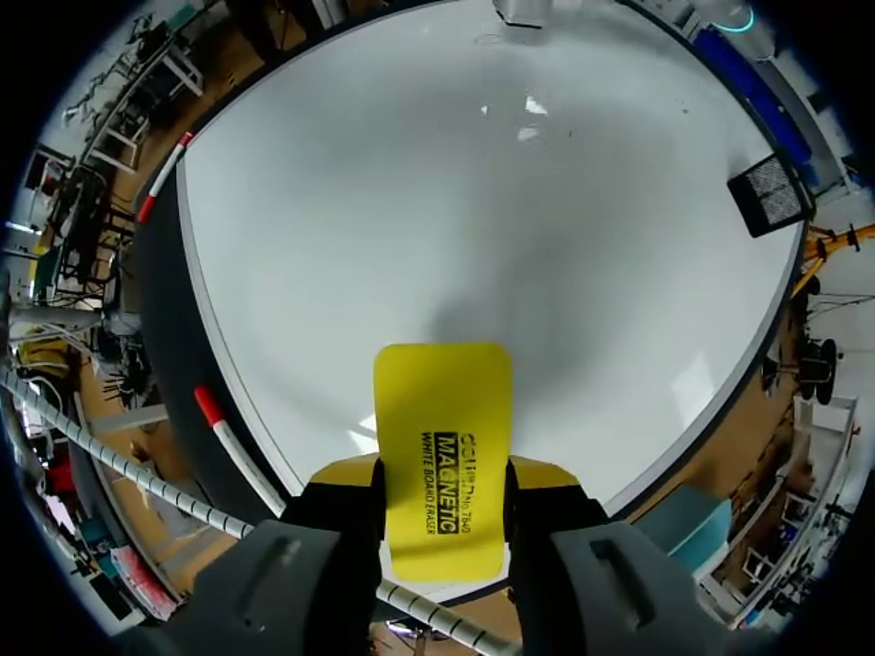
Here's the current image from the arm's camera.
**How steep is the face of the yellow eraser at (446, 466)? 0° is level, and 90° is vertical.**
4 deg

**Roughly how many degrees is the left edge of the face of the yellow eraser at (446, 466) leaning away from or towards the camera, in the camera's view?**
0 deg

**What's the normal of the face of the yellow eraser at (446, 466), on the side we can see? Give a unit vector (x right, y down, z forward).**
[-0.03, -0.10, -0.99]

